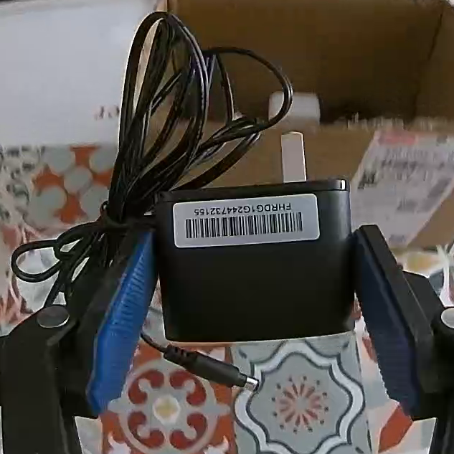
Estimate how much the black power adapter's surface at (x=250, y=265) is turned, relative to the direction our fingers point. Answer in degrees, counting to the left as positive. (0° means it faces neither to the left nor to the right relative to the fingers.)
3
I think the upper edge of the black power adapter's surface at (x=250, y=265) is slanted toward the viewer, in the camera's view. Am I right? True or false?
true
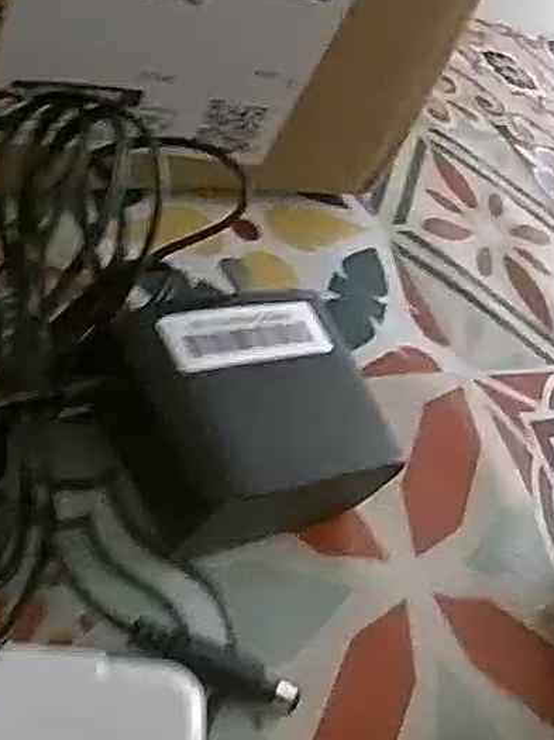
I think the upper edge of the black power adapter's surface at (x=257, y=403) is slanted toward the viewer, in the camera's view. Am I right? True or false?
false
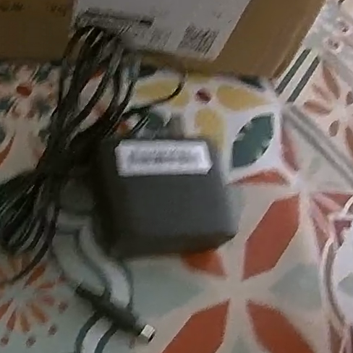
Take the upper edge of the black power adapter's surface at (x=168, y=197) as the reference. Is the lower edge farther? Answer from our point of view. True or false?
false
